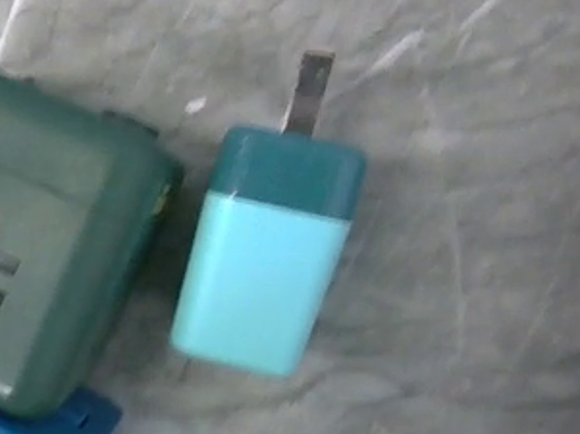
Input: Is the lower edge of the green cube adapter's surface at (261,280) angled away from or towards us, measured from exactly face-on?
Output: Away
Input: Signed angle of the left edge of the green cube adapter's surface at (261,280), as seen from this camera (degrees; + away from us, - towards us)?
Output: -3
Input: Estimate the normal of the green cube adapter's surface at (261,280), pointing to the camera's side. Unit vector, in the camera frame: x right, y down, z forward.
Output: (0.07, 0.09, -0.99)
